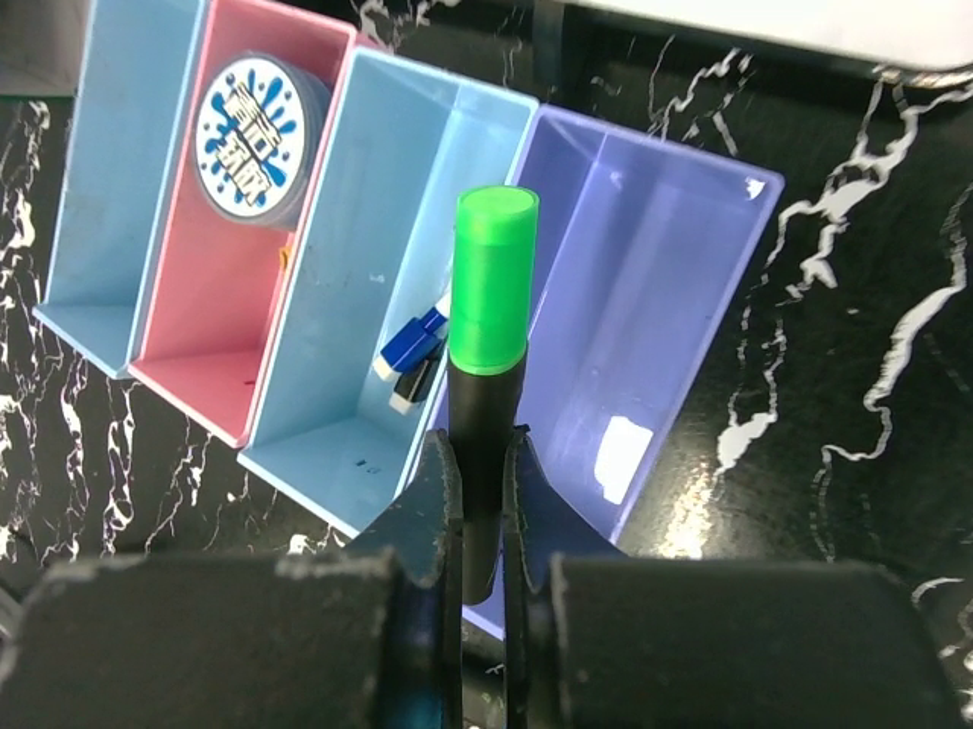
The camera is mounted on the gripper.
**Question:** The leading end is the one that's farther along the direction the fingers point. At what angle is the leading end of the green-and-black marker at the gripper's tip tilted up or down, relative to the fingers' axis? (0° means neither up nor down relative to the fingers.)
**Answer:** 71° up.

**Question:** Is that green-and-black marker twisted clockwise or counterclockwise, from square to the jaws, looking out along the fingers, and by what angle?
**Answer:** 2° clockwise.

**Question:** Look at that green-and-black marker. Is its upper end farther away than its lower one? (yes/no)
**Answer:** No.

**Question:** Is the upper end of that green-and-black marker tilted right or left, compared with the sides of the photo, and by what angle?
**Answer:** 1° right.

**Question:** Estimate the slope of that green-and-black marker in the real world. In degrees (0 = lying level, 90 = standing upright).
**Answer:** 21°.

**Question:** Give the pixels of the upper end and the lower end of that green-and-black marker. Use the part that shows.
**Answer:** column 489, row 186 and column 479, row 604

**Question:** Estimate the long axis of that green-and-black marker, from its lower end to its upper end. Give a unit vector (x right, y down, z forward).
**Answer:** [0.02, -0.86, -0.51]

